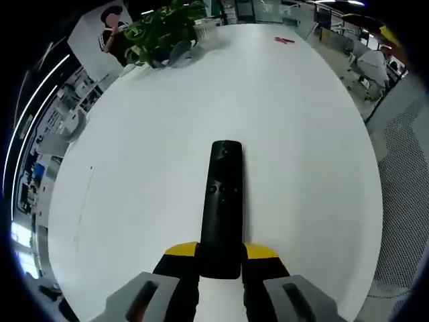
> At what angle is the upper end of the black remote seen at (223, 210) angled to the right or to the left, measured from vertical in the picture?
right by 5°
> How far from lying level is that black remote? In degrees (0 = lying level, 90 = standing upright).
6°
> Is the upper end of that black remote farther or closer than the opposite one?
farther
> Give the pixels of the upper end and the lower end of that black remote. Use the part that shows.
(228, 140) and (217, 279)
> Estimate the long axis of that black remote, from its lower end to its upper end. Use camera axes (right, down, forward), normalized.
(0.11, -0.83, 0.55)
